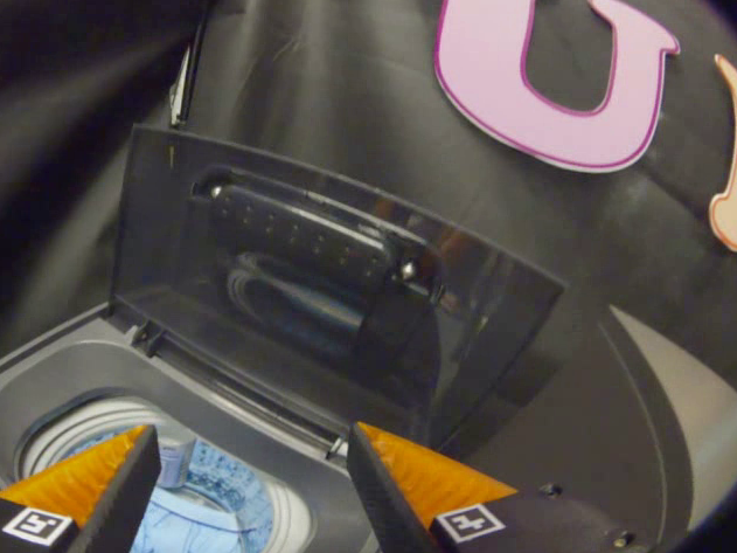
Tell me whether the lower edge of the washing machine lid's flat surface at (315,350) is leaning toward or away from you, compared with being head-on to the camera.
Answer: away
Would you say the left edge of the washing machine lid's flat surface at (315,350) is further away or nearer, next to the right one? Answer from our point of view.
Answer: further away
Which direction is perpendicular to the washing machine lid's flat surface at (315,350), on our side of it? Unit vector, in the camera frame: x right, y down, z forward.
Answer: (-0.21, 0.35, -0.91)
